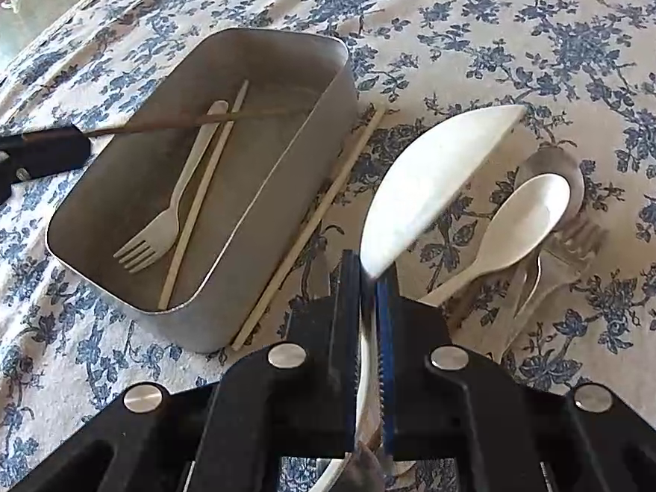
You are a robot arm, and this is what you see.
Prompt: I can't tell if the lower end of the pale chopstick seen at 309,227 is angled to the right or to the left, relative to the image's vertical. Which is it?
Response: Left

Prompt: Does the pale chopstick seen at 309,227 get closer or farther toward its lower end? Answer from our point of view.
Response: Closer

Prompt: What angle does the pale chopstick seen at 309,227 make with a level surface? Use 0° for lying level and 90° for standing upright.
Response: 0°

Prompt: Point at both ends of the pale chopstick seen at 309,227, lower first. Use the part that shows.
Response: 235,348 and 385,106

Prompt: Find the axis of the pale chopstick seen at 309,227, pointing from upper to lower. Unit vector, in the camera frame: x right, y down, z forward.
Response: [-0.47, 0.80, -0.38]

